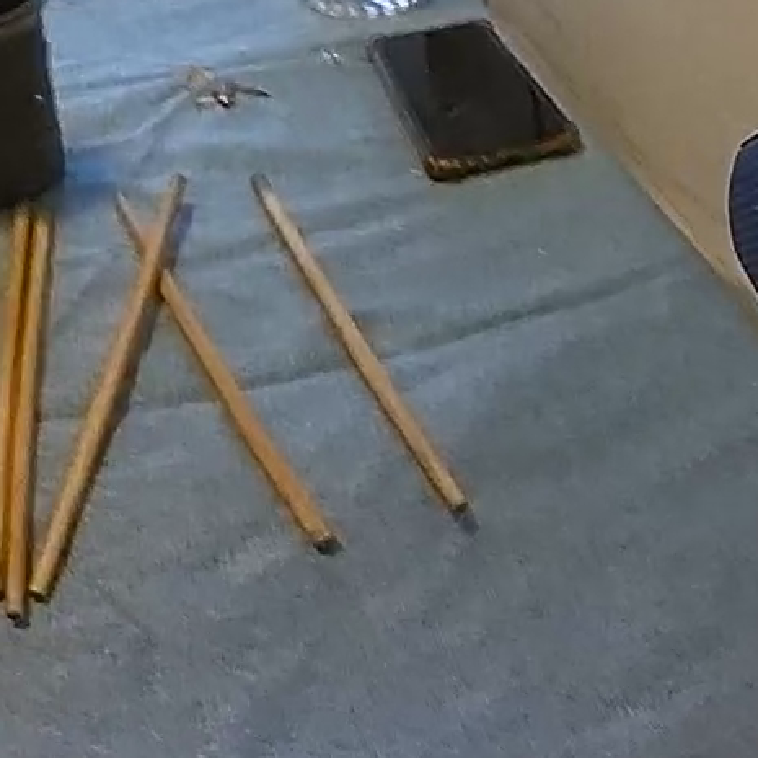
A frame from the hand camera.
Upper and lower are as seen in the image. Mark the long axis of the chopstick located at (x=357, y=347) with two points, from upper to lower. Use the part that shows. (x=254, y=174) and (x=464, y=514)
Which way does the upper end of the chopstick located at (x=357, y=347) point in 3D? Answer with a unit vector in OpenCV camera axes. [-0.36, -0.61, 0.71]
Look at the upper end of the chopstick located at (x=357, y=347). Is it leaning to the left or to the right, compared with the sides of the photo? to the left
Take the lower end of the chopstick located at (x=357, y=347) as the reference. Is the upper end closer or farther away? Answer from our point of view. farther away
